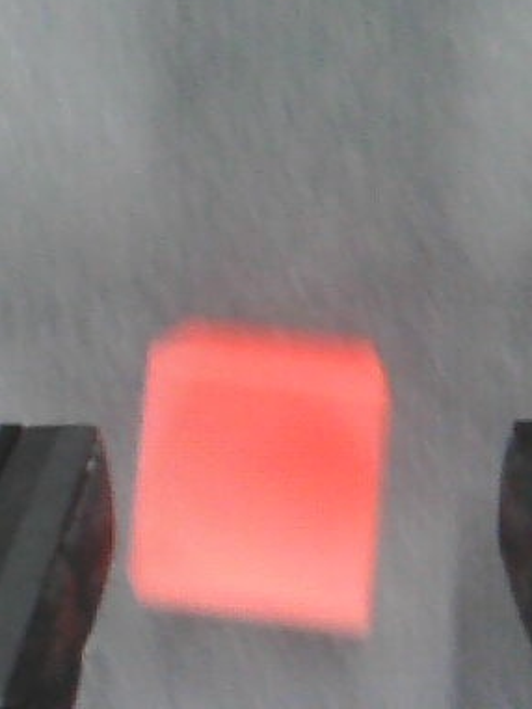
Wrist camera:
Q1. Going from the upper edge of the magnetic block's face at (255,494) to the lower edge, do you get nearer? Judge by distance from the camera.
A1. no

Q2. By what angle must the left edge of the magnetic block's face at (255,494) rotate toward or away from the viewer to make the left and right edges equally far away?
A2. turn it toward the viewer by 8 degrees

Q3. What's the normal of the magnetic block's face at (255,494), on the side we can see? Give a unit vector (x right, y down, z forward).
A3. [-0.12, 0.10, -0.99]

